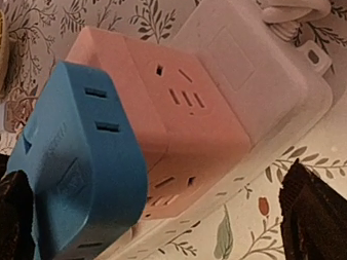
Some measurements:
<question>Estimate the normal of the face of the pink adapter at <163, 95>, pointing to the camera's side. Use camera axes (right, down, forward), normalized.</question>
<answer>[0.51, -0.57, -0.64]</answer>
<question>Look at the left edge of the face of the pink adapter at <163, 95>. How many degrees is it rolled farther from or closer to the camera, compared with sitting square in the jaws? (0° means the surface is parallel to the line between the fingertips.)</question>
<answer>30° closer.</answer>
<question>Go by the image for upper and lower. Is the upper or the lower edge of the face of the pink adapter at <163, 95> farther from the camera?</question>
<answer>Upper.</answer>
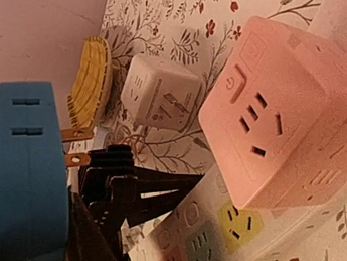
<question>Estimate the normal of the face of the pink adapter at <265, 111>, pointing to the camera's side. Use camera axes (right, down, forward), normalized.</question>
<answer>[-0.84, -0.16, -0.53]</answer>
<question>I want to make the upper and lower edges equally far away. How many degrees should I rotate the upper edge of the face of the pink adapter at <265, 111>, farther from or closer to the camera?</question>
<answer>Turn it 12° closer to the camera.</answer>
